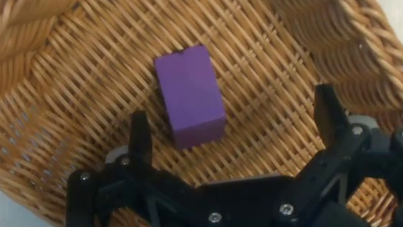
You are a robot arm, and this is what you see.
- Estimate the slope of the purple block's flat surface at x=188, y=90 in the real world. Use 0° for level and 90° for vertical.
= 38°
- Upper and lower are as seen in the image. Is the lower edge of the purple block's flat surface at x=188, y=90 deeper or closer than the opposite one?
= closer
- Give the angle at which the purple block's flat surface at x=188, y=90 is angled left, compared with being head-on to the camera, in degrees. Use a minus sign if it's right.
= 0
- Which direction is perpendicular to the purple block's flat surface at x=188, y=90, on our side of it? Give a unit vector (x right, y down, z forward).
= (0.02, -0.23, -0.97)
